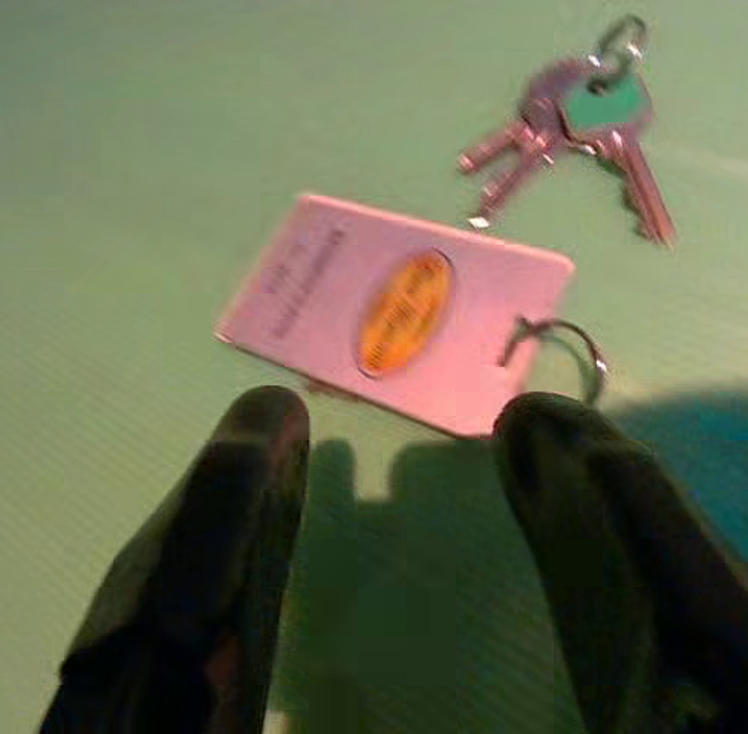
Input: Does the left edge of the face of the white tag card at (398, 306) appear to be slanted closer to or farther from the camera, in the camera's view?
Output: Farther.
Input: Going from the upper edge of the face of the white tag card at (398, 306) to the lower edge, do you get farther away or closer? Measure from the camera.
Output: Closer.
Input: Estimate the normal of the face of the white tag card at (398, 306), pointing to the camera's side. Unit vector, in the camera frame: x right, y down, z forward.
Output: x=-0.33, y=-0.40, z=-0.86
